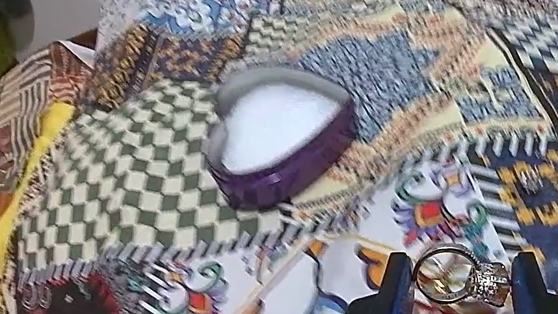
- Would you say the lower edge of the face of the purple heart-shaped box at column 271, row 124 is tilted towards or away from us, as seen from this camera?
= towards
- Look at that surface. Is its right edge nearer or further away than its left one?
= nearer
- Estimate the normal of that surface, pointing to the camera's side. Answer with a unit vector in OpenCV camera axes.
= [-0.20, -0.65, -0.73]
